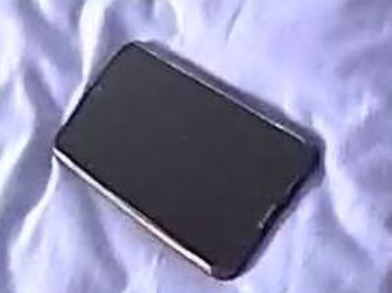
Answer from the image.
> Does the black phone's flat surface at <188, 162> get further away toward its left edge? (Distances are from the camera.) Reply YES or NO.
YES
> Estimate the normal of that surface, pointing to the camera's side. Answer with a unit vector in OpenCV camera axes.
(-0.51, -0.46, -0.73)
